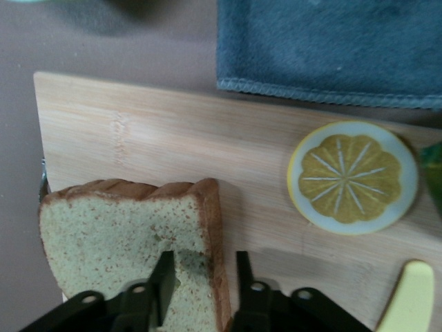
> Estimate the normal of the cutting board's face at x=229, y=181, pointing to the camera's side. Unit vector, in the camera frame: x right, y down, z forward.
(-0.33, 0.29, -0.90)
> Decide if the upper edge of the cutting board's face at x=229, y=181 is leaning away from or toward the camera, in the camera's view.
toward
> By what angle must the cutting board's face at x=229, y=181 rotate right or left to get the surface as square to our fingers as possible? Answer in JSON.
{"turn": "right", "degrees": 20}
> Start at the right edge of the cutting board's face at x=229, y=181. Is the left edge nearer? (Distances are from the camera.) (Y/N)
N
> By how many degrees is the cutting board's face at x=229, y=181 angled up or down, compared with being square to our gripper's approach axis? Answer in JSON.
{"direction": "down", "degrees": 11}
